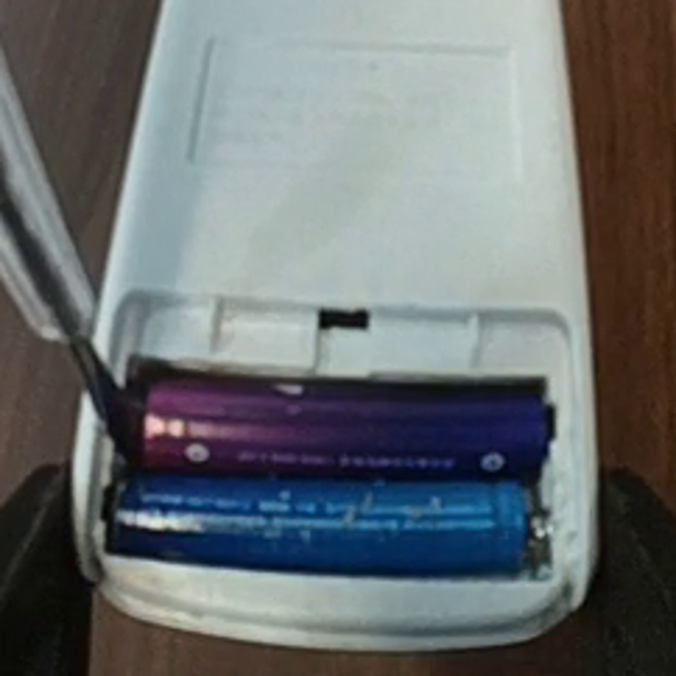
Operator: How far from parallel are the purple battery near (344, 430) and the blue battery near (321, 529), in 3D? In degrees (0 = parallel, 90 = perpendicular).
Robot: 3 degrees
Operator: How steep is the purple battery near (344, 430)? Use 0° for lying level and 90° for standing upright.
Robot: 38 degrees
